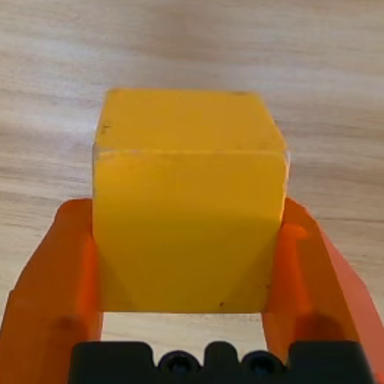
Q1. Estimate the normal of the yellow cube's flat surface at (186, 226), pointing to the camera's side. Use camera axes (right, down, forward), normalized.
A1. [0.08, 0.46, -0.88]

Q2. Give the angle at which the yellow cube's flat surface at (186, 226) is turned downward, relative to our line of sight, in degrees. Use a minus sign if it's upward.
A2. 31

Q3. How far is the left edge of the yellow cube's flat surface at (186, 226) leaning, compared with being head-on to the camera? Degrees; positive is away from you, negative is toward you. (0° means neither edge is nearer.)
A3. -5

